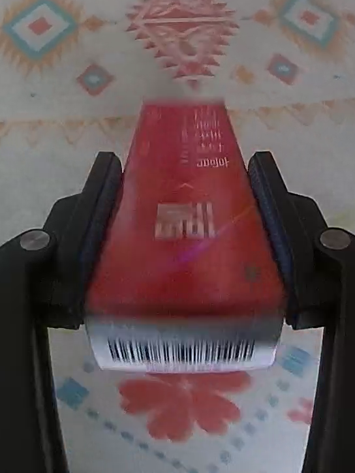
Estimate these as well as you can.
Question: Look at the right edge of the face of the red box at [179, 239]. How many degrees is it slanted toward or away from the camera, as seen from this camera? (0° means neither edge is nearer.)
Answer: 2° toward the camera

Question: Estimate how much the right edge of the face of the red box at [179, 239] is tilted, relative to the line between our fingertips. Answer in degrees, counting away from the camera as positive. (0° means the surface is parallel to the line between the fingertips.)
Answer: -2

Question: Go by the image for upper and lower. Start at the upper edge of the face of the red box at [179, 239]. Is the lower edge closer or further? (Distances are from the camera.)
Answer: closer

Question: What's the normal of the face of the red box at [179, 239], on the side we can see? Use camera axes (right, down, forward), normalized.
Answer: [-0.03, -0.70, -0.71]

